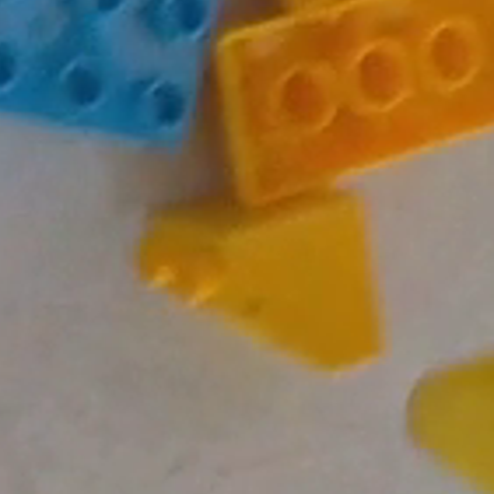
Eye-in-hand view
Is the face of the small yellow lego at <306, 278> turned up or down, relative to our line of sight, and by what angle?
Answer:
12 deg down
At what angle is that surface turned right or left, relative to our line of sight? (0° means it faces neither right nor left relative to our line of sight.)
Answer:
30 deg right
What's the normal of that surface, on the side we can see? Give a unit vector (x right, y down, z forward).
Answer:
[0.46, 0.17, -0.87]
